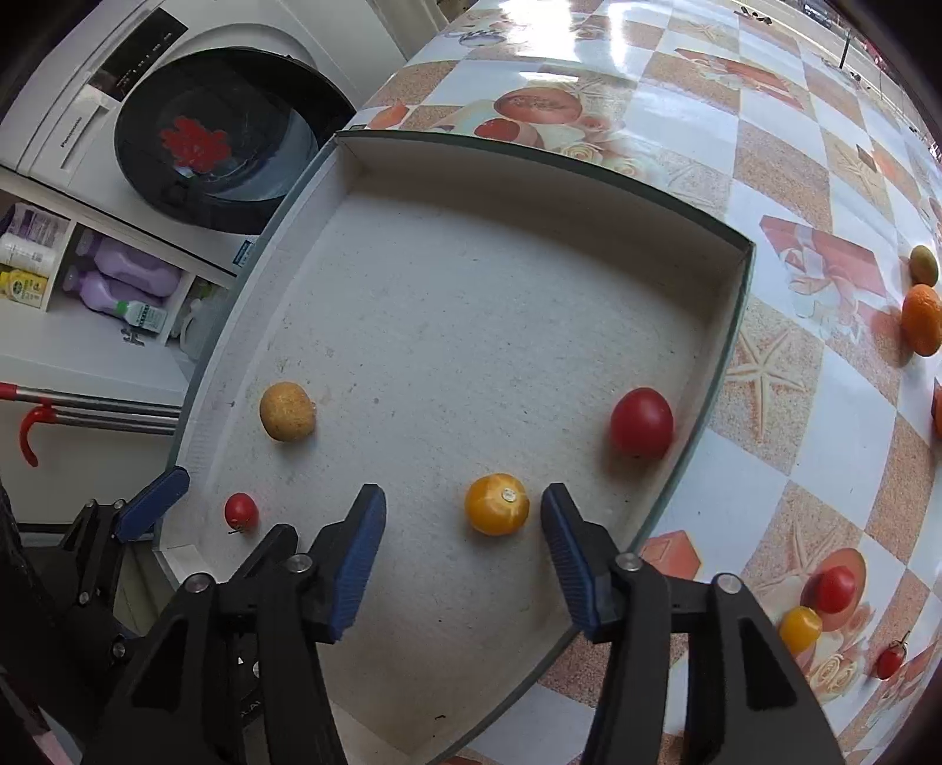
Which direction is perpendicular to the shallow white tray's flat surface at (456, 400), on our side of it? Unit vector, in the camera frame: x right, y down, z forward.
x=-0.28, y=-0.18, z=-0.94
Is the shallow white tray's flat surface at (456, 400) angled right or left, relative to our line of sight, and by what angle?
19 degrees left.
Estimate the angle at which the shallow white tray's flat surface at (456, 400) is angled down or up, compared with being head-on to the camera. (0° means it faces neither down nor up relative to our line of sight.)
8 degrees up.
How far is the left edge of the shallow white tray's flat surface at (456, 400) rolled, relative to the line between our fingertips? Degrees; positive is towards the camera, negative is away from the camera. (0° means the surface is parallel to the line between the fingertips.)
-18
